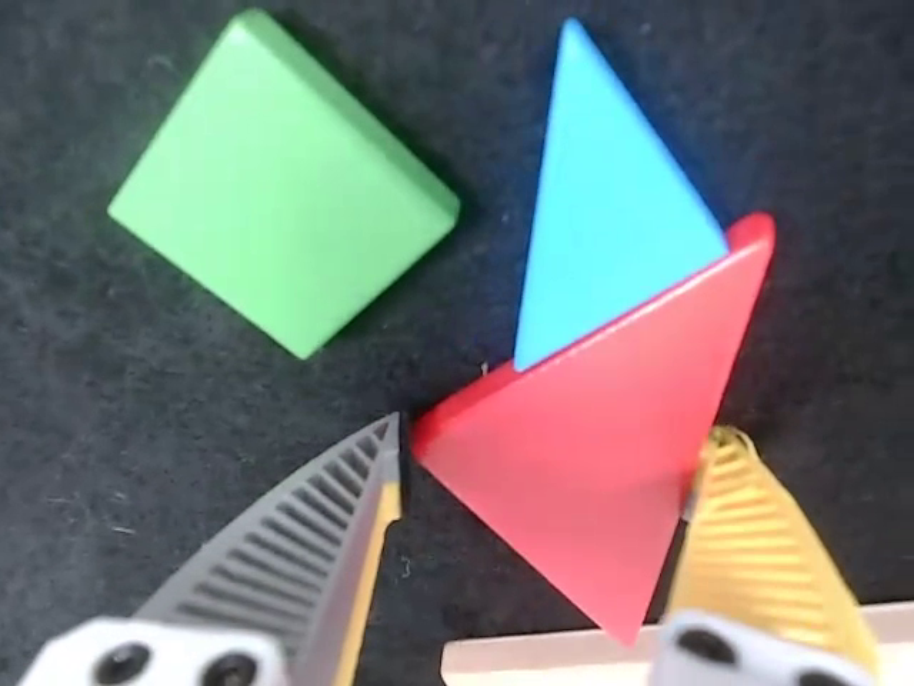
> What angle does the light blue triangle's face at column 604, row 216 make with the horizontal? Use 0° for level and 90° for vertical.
1 degree.
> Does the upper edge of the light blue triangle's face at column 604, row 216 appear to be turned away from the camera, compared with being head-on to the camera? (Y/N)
N
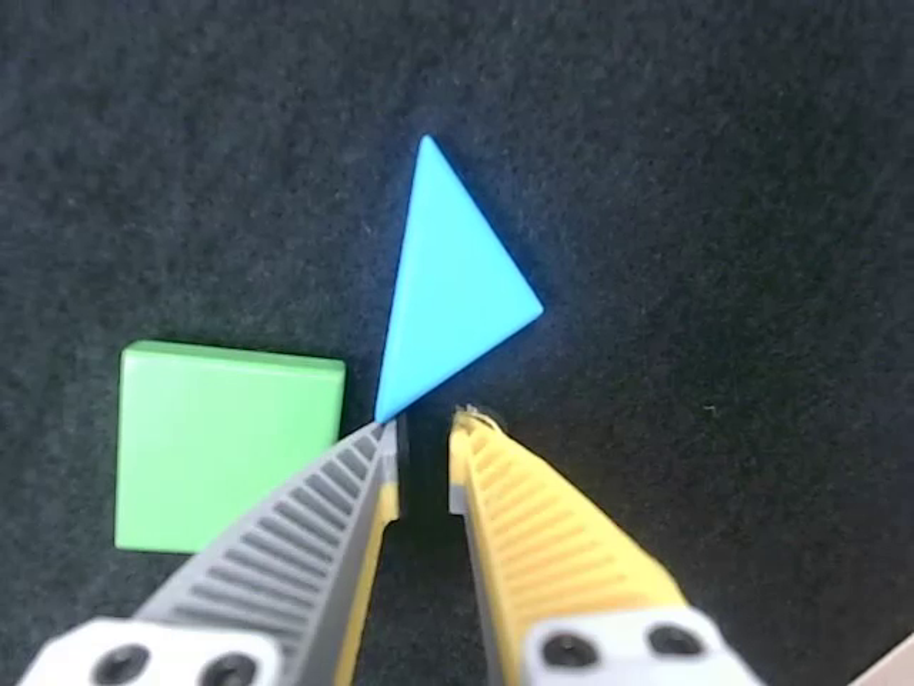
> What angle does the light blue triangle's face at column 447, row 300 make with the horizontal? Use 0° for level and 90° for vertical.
2 degrees.
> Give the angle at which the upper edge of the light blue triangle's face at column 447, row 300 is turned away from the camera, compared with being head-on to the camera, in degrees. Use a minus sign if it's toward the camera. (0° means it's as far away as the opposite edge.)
-10
